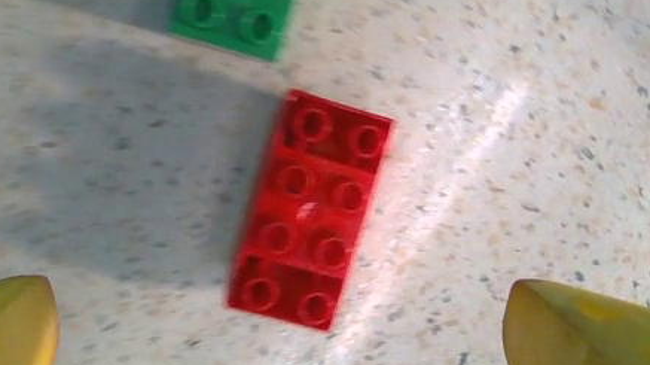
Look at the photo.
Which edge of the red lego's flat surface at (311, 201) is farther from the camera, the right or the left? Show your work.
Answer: Normal (right, down, forward): x=0.20, y=0.17, z=-0.97
Result: right
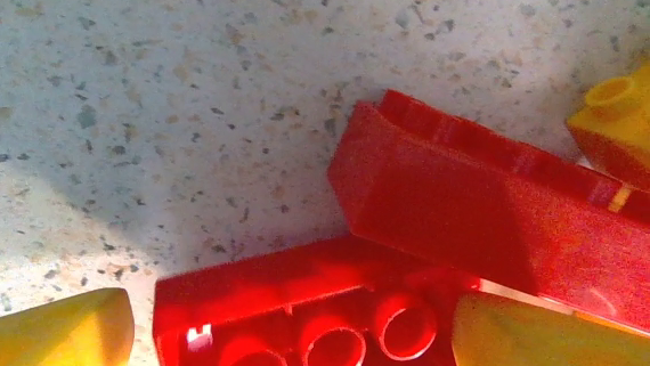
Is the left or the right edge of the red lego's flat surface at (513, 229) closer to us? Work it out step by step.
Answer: Normal (right, down, forward): x=0.13, y=0.32, z=-0.94
Result: left
